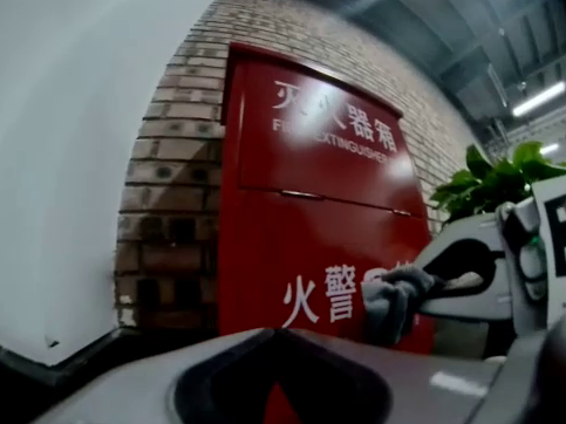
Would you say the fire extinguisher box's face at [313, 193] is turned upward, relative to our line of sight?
yep
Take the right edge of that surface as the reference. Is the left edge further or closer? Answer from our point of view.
closer
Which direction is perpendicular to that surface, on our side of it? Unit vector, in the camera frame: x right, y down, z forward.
x=0.37, y=-0.29, z=-0.89
